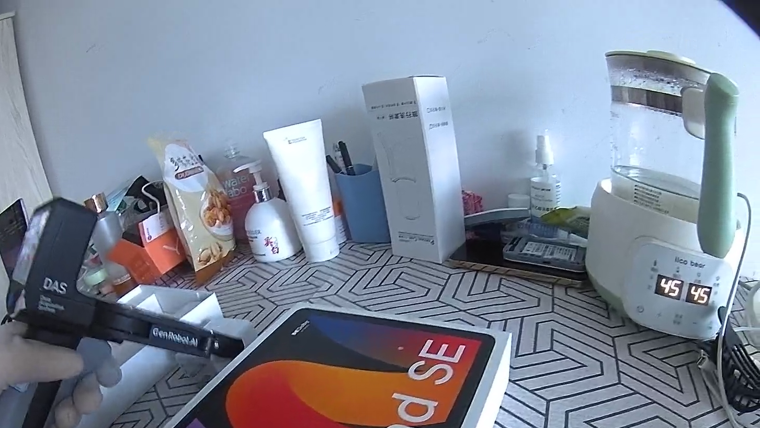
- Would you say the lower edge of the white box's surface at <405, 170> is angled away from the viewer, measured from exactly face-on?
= yes
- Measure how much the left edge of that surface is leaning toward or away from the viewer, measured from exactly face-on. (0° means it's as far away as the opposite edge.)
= 35° away
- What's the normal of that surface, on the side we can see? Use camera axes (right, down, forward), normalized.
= [-0.61, 0.31, -0.72]
